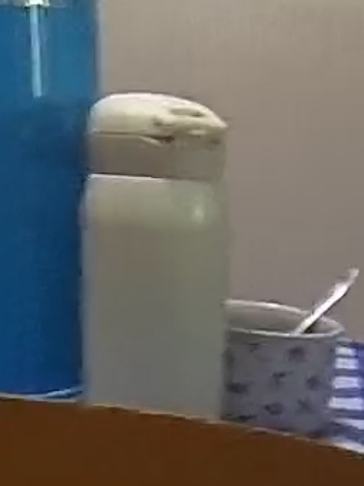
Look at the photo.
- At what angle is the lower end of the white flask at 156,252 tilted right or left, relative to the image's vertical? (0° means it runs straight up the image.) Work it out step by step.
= Ends: lower 152,412; upper 156,94
Result: left by 1 degree
